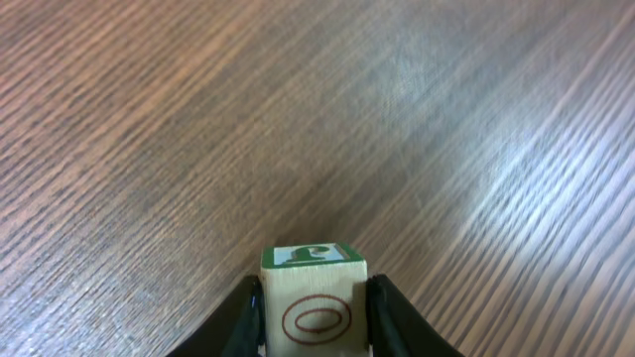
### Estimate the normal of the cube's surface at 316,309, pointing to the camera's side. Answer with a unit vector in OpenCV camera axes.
[0.16, 0.10, -0.98]

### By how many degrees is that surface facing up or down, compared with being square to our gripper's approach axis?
20° up

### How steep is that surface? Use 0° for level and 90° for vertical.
9°

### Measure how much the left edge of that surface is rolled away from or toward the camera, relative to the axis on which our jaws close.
10° toward

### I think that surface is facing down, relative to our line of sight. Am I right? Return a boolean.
true

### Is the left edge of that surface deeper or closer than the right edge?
closer

